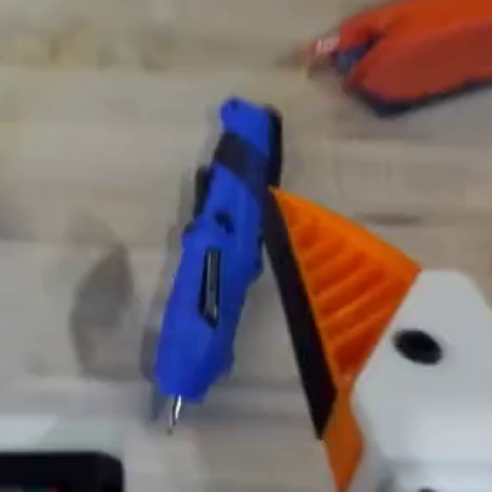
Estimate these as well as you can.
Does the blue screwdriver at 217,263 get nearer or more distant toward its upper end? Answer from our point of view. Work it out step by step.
Ends: upper 258,103; lower 173,431
Axis, lower to upper (right, down, forward): (0.24, -0.95, 0.20)
Result: more distant
